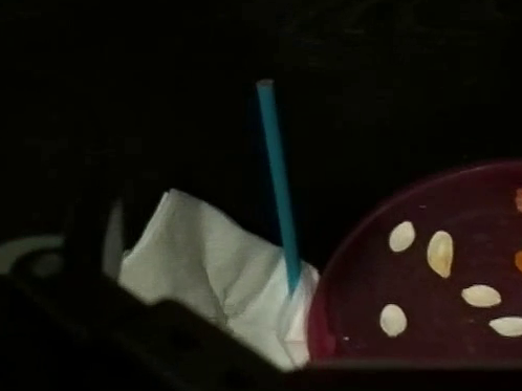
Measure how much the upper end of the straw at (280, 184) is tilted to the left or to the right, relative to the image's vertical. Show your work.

Ends: upper (263, 80); lower (297, 293)
Result: to the left by 9°

